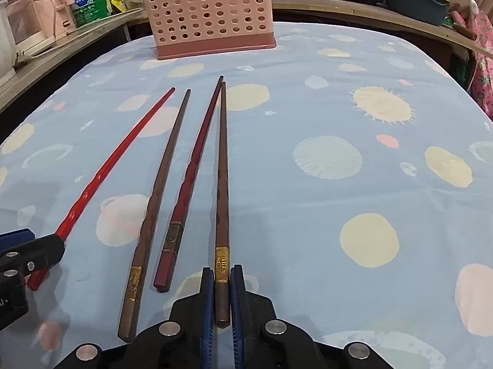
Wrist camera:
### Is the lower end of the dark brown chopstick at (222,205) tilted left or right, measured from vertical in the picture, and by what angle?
1° left.

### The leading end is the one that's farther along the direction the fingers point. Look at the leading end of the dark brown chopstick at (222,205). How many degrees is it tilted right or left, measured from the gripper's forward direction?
0°.

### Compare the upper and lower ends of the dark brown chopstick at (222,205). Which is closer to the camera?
The lower end.

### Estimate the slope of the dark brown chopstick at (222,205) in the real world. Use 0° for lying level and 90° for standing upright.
2°.

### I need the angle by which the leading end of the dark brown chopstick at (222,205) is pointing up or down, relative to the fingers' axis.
35° up.

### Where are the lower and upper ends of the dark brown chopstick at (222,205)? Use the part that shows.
(221,328) and (223,82)

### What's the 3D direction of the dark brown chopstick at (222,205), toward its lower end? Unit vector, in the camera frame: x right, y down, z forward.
(0.05, 0.70, -0.72)

